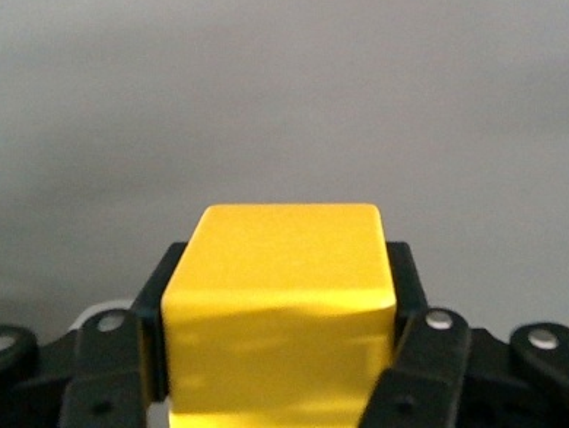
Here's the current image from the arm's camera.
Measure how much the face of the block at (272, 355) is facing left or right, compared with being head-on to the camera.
left by 4 deg
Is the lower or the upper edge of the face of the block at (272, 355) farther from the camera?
the lower edge
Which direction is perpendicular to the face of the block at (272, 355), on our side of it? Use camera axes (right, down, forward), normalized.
x=-0.04, y=0.41, z=-0.91
